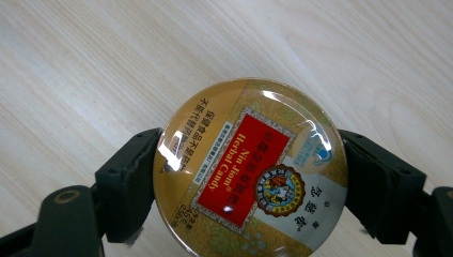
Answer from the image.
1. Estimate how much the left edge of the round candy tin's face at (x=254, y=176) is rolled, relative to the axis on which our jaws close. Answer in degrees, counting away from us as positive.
0
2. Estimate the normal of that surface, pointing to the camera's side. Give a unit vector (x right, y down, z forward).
[0.02, -0.04, -1.00]
